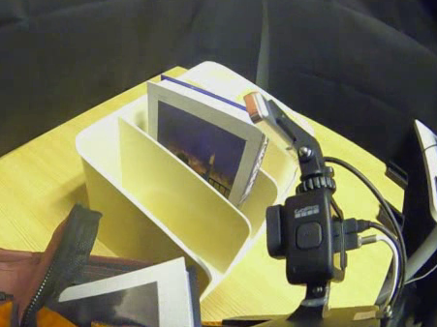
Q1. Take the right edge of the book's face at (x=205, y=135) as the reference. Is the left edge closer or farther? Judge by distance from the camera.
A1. farther

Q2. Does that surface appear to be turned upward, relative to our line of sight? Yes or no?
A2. no

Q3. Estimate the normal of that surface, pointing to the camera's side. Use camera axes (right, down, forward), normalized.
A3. x=-0.54, y=0.48, z=-0.70

